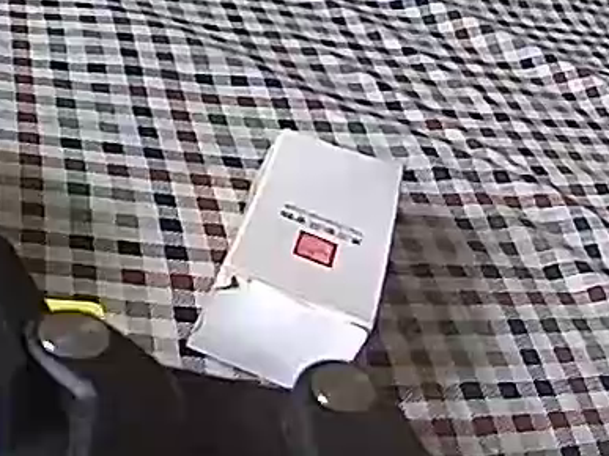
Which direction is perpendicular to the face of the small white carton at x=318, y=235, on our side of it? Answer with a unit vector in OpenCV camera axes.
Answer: (0.33, -0.78, -0.54)
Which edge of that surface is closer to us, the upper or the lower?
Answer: Lower
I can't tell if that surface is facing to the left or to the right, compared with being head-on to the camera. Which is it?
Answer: Right
